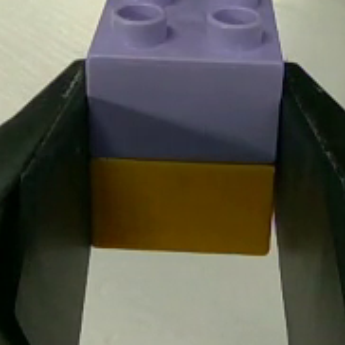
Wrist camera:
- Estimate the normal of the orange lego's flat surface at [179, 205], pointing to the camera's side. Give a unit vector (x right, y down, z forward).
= x=0.02, y=0.58, z=-0.81
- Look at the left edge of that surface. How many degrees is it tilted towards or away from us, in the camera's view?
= 2° towards
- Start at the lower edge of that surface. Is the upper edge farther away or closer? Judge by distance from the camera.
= Closer
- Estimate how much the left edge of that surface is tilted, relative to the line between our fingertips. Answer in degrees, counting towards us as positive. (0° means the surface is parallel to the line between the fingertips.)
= 3
